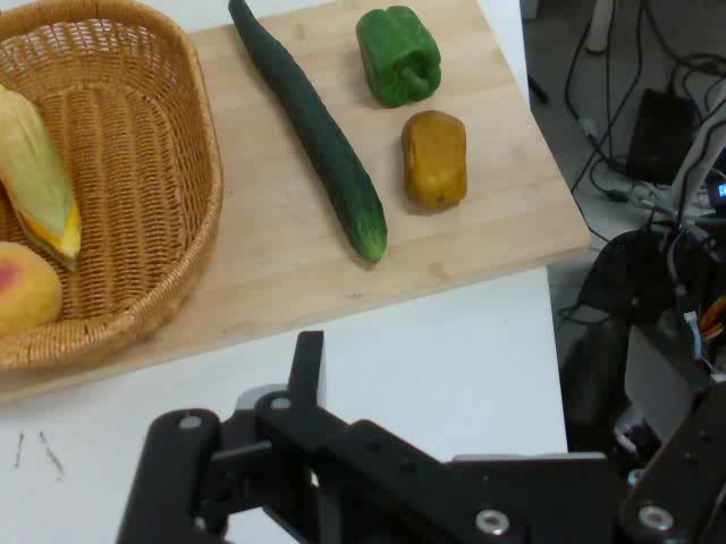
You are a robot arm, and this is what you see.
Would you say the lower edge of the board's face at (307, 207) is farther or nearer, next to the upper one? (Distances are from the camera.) Nearer
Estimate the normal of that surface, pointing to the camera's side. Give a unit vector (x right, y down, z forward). [-0.05, -0.49, -0.87]
